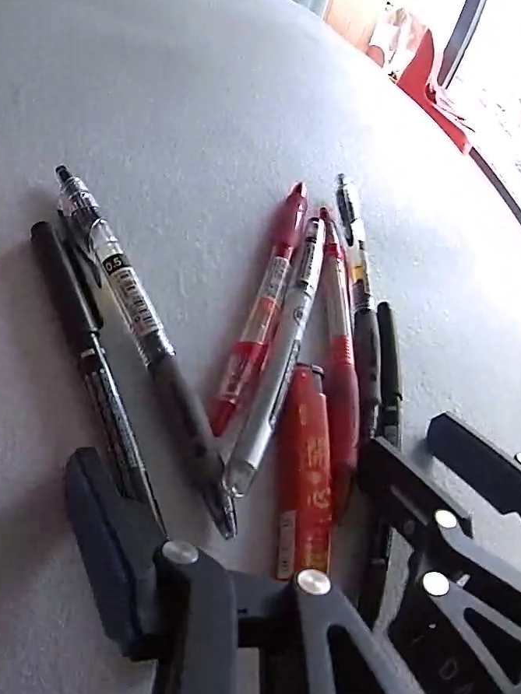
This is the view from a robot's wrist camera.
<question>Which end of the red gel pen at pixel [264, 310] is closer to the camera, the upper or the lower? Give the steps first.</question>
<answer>Ends: lower [214, 435]; upper [299, 182]
Axis, upper to lower (right, down, forward): (-0.27, 0.71, -0.65)
Result: lower</answer>
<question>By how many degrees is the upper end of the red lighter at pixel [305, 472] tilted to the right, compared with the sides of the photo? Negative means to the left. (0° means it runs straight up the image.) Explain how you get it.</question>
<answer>Ends: upper [297, 364]; lower [301, 580]
Result: -1</answer>
